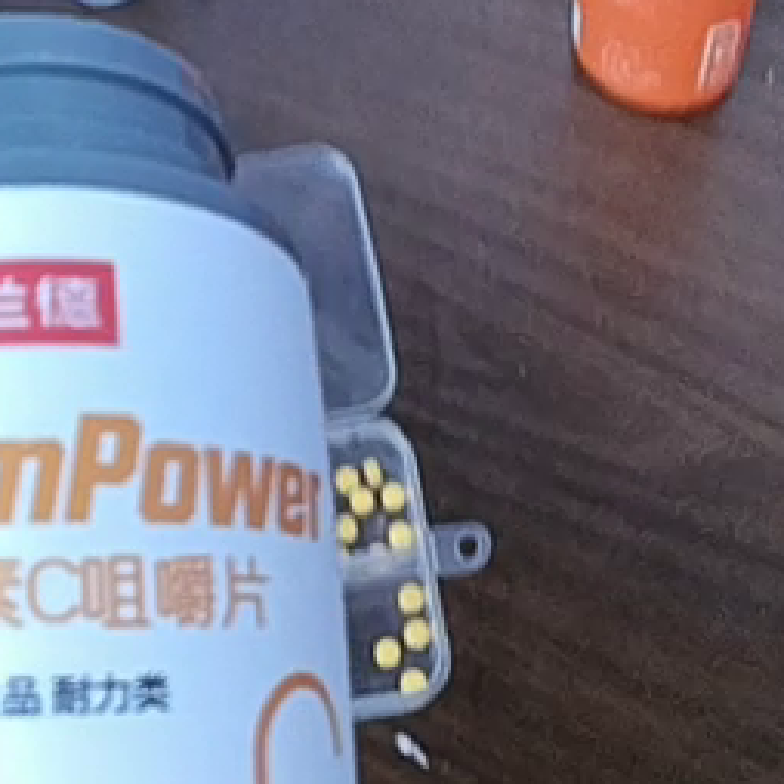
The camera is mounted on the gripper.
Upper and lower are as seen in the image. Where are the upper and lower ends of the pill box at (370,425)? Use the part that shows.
(315,139) and (409,713)
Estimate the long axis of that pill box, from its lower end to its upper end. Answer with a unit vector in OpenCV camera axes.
x=-0.17, y=-0.85, z=0.50
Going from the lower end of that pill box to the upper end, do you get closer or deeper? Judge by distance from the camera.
Deeper.
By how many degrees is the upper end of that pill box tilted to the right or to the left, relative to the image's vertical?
Left by 9 degrees.
